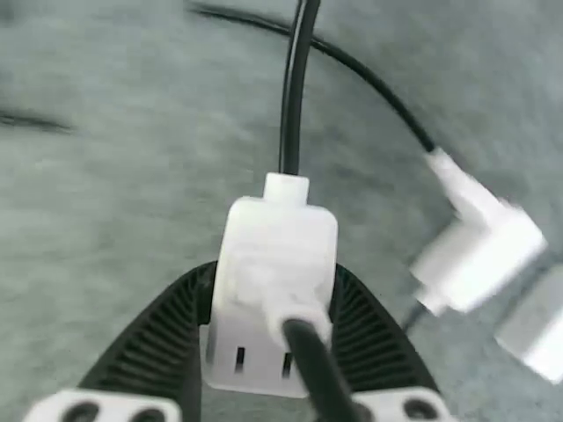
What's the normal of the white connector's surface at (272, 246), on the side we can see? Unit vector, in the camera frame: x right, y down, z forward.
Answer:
(0.03, -0.16, -0.99)
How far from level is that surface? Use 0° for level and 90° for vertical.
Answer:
19°
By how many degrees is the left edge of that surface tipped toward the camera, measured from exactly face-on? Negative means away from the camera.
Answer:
0
